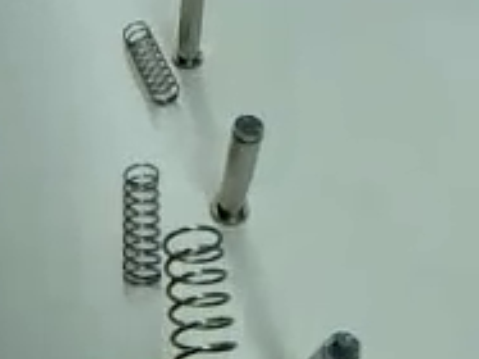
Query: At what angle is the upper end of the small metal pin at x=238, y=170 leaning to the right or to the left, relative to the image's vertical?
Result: 13° right
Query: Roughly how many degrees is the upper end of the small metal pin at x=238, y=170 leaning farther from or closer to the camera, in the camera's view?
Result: 54° closer
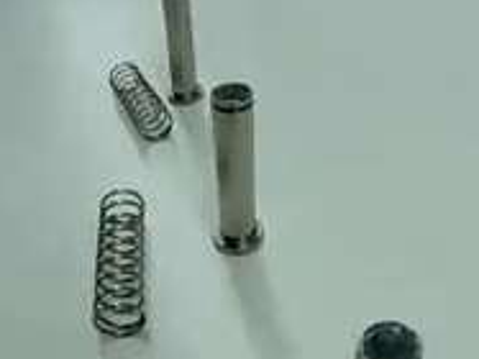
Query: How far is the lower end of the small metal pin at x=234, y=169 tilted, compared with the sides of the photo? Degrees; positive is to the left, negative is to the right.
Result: -3
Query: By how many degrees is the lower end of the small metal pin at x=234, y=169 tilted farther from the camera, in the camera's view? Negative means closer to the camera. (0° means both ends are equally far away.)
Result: 42
